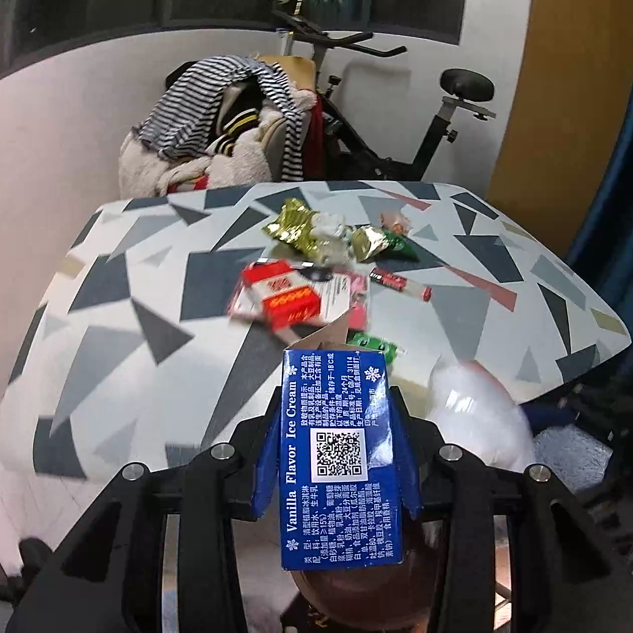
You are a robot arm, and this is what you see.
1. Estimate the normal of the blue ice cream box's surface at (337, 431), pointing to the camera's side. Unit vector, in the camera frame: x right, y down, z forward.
(0.06, -0.62, -0.78)
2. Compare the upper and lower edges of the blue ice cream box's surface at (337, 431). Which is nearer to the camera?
the lower edge
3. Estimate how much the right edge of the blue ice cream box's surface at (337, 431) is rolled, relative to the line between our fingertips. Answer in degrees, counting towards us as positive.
-6
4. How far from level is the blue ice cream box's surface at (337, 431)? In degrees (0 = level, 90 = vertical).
6 degrees
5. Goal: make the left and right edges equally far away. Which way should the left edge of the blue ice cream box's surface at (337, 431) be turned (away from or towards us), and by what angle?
turn it away from us by 7 degrees
